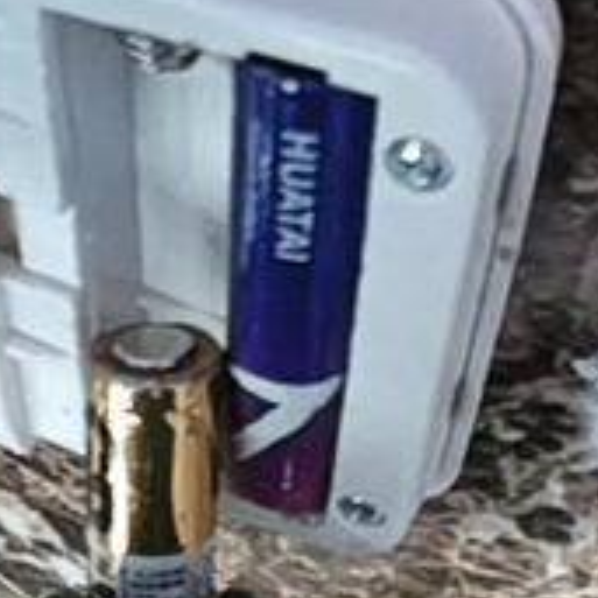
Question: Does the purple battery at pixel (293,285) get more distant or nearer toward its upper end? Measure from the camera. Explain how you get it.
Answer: Ends: upper (304,59); lower (278,512)
Axis, lower to upper (right, down, forward): (0.04, -0.70, -0.71)
Result: nearer

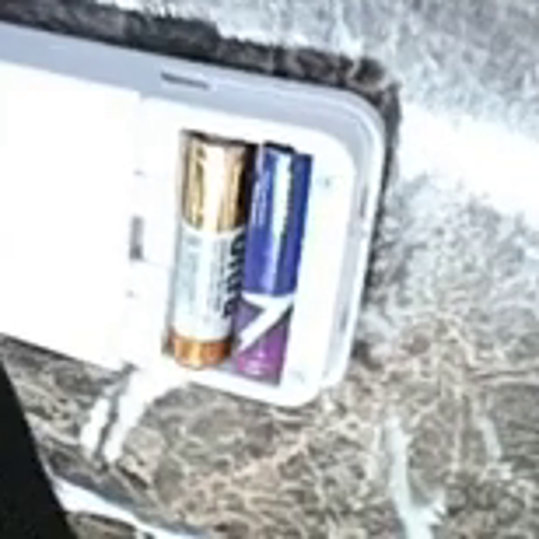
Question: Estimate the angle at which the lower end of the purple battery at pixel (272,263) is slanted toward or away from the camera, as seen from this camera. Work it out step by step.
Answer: Ends: lower (254,379); upper (287,146)
Axis, upper to lower (right, down, forward): (-0.09, 0.81, 0.58)
Result: 35 degrees away from the camera

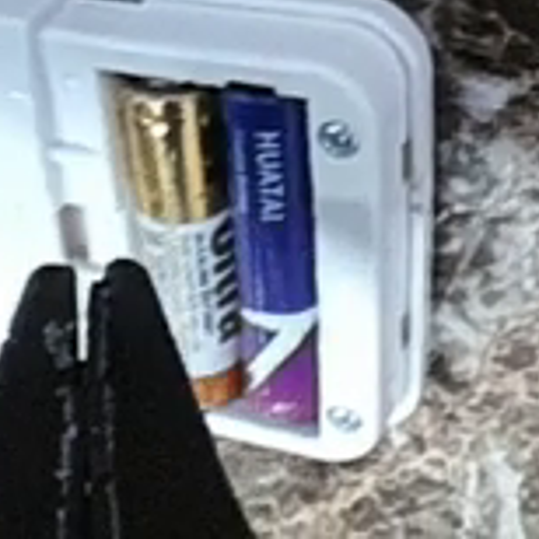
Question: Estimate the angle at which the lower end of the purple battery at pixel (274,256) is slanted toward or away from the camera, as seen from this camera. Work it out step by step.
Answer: Ends: lower (284,427); upper (262,86)
Axis, upper to lower (right, down, forward): (0.06, 0.78, 0.62)
Result: 39 degrees away from the camera

